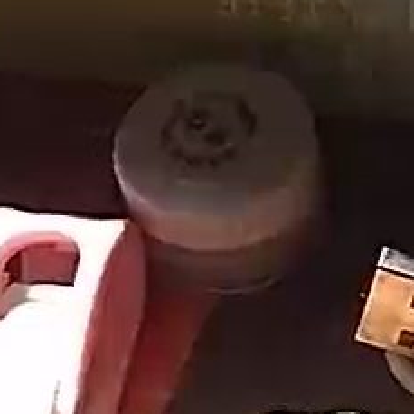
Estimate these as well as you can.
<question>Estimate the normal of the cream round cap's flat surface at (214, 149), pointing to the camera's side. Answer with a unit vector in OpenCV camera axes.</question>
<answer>(-0.18, -0.56, -0.81)</answer>
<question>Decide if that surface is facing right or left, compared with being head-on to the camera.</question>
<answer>left</answer>
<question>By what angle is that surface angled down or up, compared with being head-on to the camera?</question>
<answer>38 deg up</answer>
